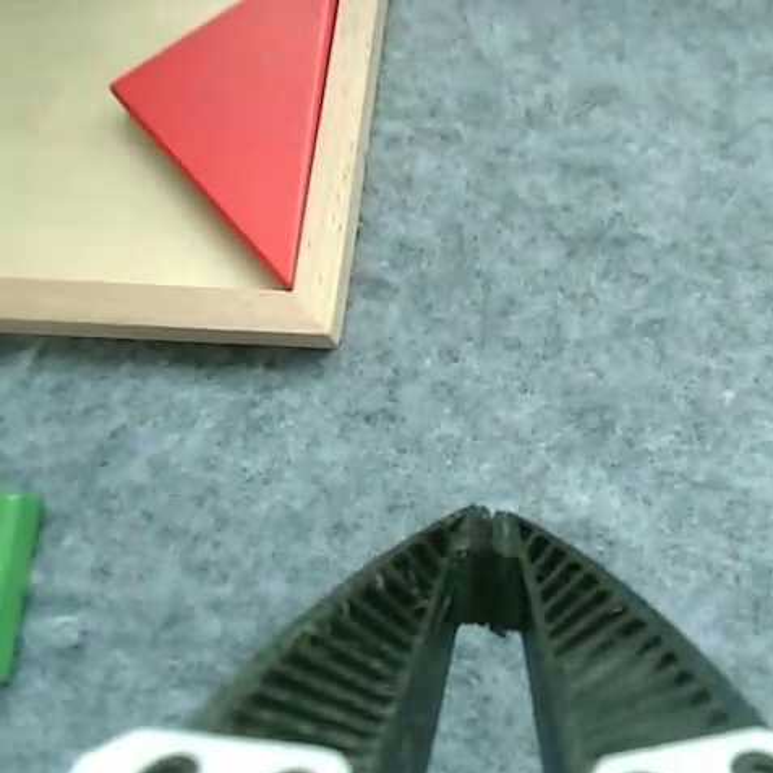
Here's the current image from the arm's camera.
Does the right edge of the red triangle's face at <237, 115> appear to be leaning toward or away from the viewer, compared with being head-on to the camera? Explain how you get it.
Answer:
Normal (right, down, forward): x=-0.15, y=-0.29, z=-0.95
Result: Toward the viewer.
